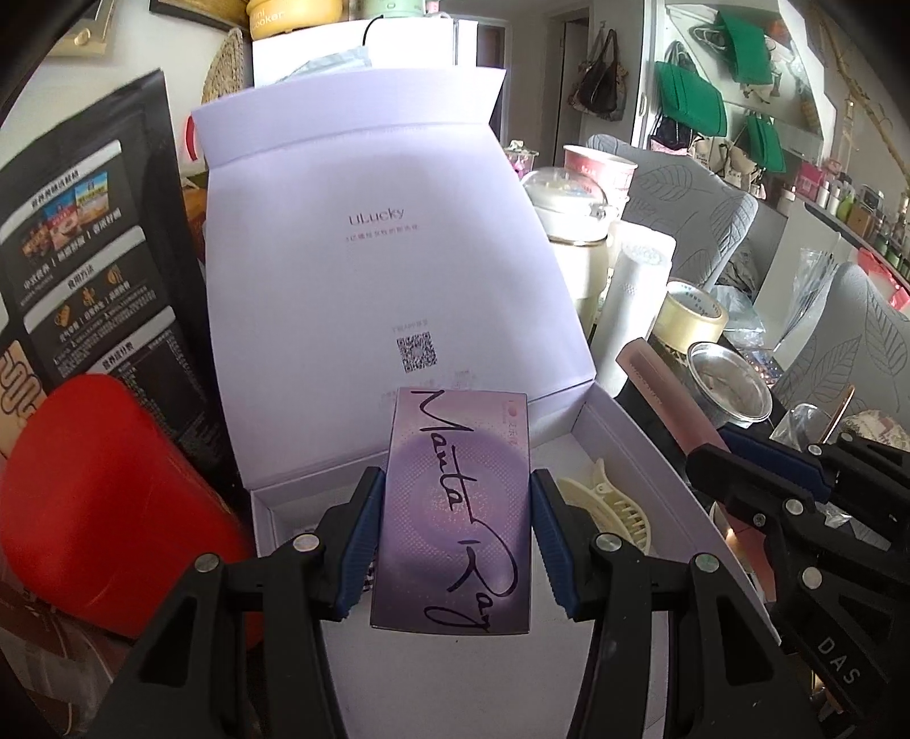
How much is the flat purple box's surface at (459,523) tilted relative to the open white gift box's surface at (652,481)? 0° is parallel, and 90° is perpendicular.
80 degrees
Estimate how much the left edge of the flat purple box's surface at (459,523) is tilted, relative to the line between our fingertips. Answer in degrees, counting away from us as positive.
-1
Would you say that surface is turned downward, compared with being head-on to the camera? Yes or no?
no
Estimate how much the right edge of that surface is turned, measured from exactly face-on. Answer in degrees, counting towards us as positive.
-3
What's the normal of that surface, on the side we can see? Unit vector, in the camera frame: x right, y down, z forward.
[0.04, -0.57, -0.82]
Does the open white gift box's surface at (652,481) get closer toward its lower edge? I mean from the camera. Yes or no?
no
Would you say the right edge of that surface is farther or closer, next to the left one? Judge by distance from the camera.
closer
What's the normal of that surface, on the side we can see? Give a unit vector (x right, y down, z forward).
[-0.90, 0.19, -0.39]
